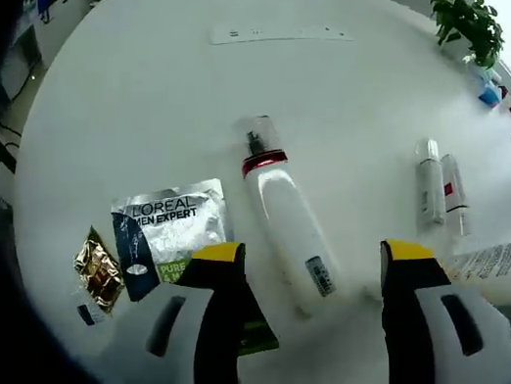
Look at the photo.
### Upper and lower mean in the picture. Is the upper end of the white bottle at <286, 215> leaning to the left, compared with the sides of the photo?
yes

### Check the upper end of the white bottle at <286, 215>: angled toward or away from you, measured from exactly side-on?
away from me

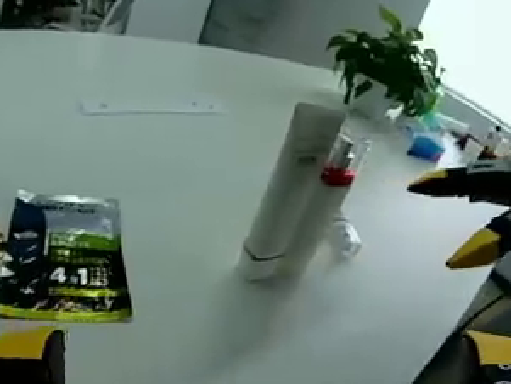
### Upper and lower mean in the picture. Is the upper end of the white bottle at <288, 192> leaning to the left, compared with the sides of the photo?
no

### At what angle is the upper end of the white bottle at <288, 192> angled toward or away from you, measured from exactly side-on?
toward me by 29°

